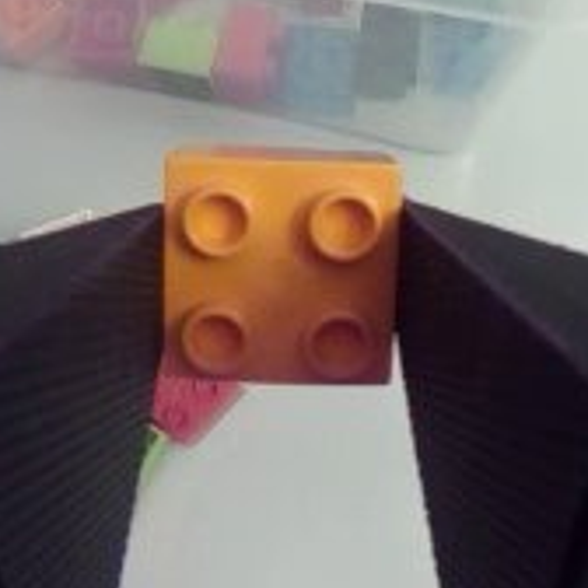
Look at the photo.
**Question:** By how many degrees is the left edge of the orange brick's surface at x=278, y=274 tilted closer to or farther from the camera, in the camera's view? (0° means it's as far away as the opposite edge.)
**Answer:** 0°

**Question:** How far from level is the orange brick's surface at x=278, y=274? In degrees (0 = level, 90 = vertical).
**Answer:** 26°

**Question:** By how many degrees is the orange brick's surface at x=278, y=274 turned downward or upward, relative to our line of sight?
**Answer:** 14° down

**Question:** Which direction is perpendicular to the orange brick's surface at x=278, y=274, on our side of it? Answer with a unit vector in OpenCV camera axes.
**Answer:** x=0.02, y=0.26, z=-0.97

